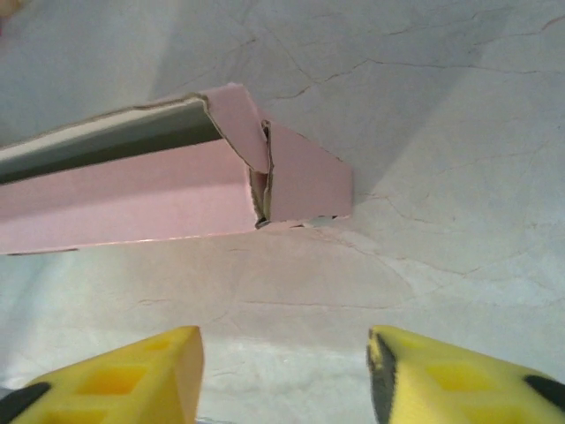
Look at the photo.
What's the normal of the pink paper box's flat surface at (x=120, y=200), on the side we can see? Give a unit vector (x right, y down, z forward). x=-0.32, y=0.15, z=-0.94
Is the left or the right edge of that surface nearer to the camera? right
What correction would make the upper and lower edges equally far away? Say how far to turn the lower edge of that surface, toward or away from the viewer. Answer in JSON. {"turn": "toward", "degrees": 9}
